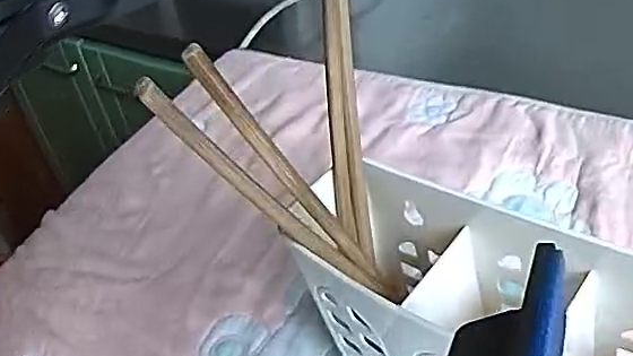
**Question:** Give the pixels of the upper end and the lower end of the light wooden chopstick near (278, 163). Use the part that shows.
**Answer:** (188, 47) and (375, 274)

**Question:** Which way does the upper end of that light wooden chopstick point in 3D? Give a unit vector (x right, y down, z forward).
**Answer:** x=-0.47, y=-0.57, z=-0.67

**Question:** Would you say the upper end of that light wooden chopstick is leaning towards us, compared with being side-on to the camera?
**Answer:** yes

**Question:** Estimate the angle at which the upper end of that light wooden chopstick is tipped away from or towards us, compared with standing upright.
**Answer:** 5 degrees towards

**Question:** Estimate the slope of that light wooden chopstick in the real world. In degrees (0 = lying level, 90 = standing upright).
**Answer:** 72 degrees

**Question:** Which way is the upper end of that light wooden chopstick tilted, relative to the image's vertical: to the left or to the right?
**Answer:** left

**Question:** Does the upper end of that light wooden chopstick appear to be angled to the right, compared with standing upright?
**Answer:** no

